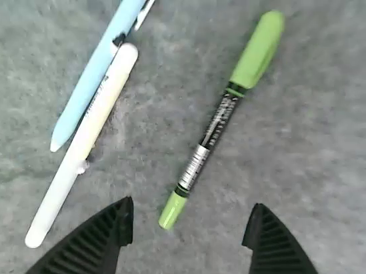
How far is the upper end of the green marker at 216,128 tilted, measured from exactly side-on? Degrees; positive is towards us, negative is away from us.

7

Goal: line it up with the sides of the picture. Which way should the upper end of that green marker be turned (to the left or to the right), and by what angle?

turn it to the left by 29°

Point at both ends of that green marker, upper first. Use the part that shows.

280,12 and 161,227

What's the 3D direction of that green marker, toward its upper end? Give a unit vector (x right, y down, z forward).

[0.45, -0.87, -0.19]

